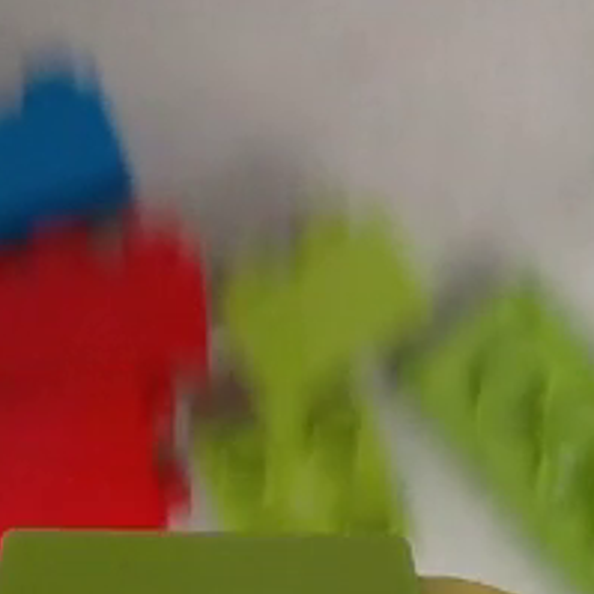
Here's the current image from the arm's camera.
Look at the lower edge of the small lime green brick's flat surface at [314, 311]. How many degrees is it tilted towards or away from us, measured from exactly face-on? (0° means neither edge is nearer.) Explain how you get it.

Normal (right, down, forward): (0.04, -0.02, -1.00)
Result: 0 degrees

